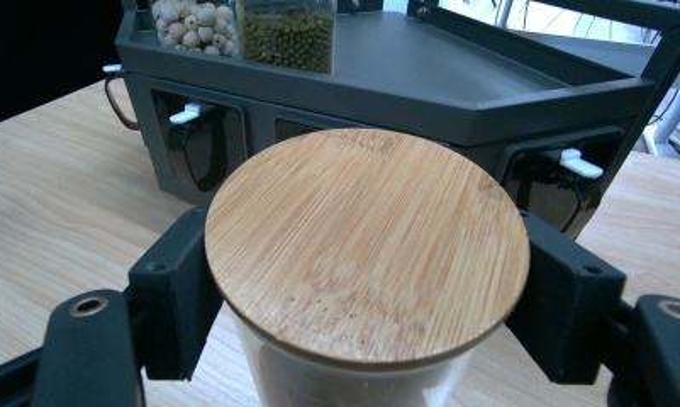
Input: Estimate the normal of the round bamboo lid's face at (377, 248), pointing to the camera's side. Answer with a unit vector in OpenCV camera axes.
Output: (0.04, -0.72, -0.69)
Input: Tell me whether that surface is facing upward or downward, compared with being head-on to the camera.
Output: up
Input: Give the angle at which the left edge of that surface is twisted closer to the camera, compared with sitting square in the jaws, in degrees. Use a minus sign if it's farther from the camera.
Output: 0
